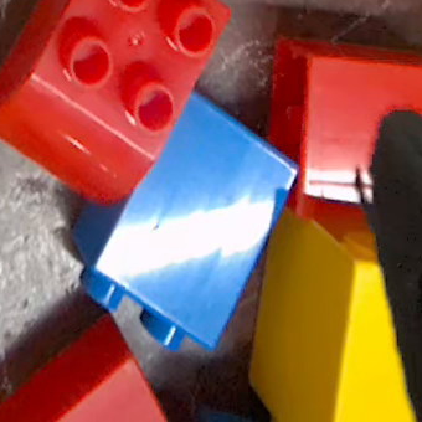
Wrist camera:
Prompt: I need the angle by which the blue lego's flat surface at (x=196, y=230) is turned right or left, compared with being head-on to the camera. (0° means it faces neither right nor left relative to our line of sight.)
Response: 25° right

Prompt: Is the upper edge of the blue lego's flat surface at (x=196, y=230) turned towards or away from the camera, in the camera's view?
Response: towards the camera

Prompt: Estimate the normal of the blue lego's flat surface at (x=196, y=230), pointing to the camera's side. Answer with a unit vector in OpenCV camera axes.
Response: x=0.40, y=0.36, z=-0.84

